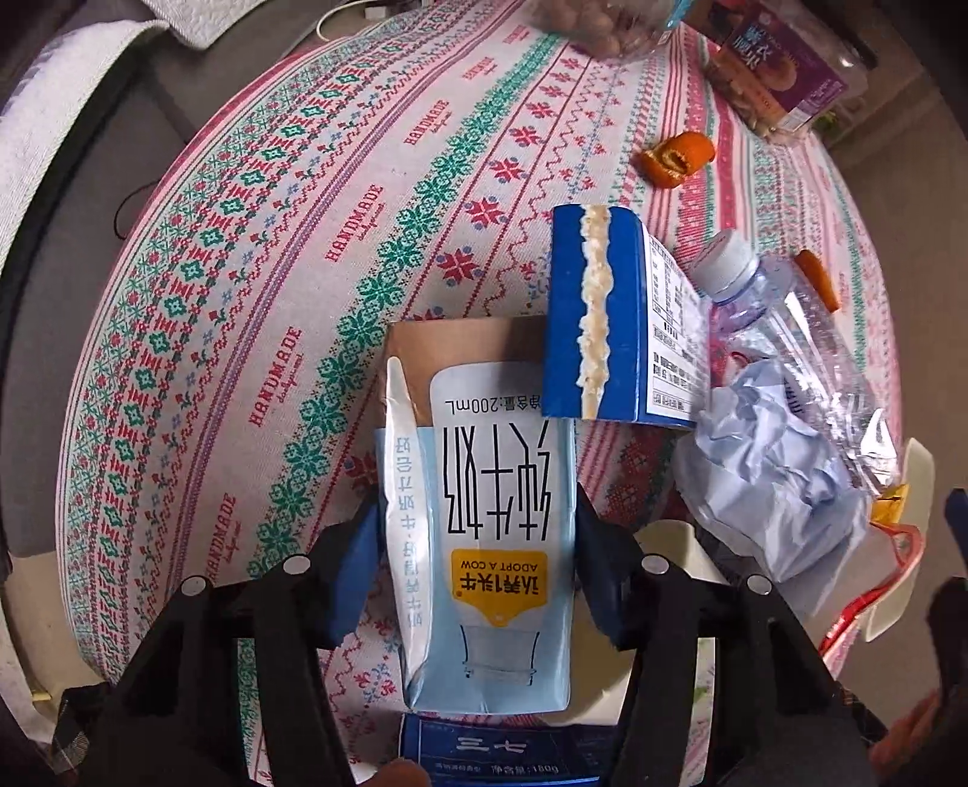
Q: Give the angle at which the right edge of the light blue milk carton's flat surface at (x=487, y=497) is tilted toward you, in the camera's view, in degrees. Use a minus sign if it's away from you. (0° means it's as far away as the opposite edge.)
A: 7
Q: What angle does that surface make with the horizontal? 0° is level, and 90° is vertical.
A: 15 deg
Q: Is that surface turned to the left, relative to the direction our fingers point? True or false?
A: true
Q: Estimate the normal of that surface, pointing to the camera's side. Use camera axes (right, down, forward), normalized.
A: (-0.13, -0.11, -0.99)
